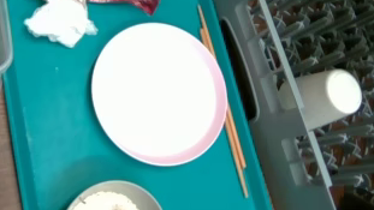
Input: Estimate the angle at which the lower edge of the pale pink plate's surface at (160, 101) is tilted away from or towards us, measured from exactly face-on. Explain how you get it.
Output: Normal (right, down, forward): x=0.43, y=-0.19, z=-0.88
Result: 12° towards us
